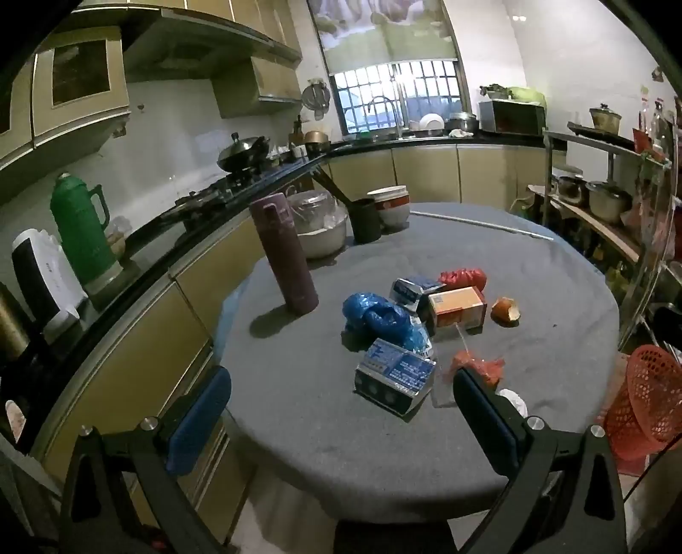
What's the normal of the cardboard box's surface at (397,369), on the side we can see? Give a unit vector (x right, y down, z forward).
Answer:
x=-0.21, y=-0.83, z=-0.52
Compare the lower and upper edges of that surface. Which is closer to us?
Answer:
lower
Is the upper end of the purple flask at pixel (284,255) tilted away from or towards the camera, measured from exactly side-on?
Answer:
towards
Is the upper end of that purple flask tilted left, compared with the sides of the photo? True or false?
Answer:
true
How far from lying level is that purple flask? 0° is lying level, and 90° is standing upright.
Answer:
89 degrees
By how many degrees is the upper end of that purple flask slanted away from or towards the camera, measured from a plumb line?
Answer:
0 degrees
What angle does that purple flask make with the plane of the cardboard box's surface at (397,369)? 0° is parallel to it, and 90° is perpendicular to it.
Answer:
89 degrees
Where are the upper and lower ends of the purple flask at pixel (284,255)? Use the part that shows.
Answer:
(264,197) and (306,313)
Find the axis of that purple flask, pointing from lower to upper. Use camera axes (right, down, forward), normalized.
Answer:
x=-0.21, y=-0.83, z=-0.51
